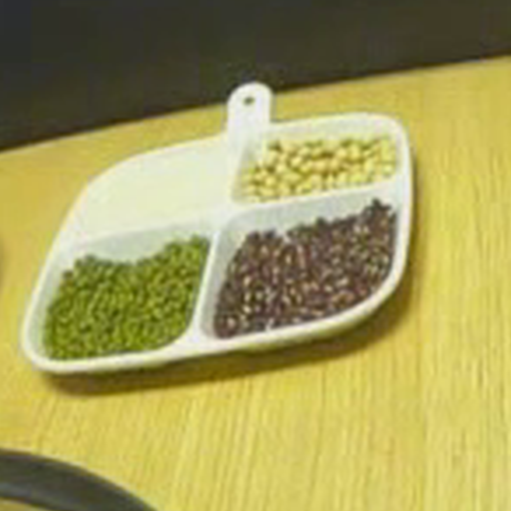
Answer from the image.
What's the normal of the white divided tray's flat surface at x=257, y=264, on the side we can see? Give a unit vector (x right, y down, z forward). (-0.32, -0.76, -0.57)
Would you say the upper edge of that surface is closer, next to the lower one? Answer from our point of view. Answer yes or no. no
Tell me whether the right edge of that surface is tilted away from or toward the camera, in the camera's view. toward
